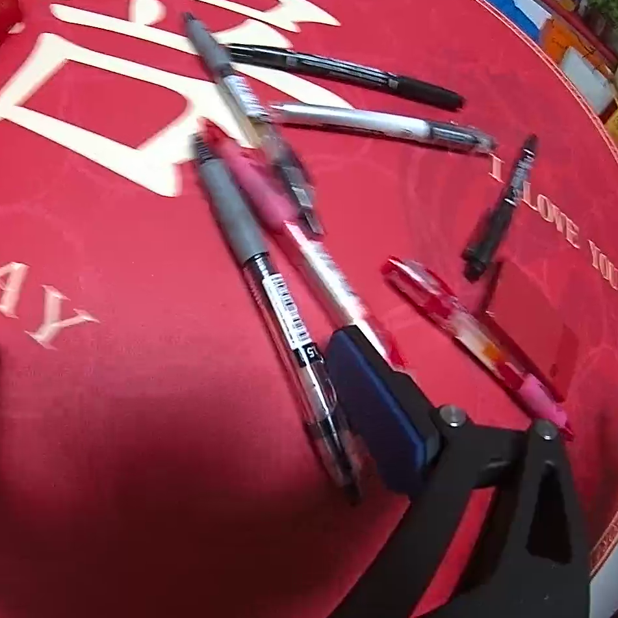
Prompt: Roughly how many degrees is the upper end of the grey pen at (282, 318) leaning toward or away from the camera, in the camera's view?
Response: Away by 7°

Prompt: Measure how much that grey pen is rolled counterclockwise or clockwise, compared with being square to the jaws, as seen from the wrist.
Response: Counterclockwise by 25°

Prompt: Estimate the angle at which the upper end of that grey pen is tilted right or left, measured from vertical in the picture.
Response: Left by 23°

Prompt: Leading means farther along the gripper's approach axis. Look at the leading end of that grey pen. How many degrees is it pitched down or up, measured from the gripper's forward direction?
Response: Up by 47°

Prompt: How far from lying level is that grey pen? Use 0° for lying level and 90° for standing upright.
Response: 2°

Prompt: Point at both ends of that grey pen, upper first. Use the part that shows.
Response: (196, 136) and (354, 502)

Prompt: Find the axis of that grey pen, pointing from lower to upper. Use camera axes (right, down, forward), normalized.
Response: (-0.43, -0.90, 0.09)

